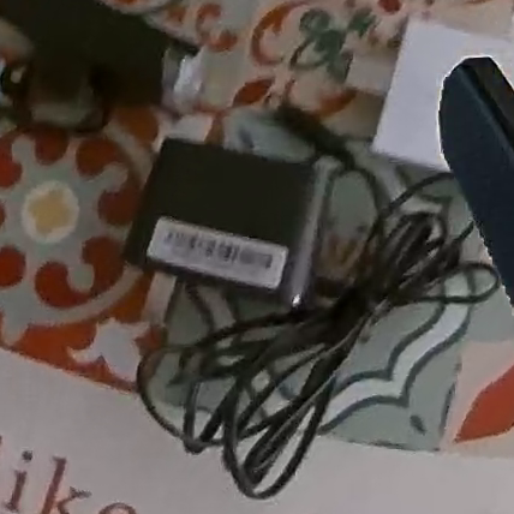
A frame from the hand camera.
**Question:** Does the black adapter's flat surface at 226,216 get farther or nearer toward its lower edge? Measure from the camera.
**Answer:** Nearer

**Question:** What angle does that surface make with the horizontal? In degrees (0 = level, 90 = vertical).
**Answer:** 9°

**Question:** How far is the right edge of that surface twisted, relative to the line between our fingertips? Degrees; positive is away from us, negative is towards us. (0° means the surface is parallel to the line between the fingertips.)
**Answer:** -9

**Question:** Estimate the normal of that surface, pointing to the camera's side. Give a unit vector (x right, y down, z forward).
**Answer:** (-0.09, -0.19, -0.98)

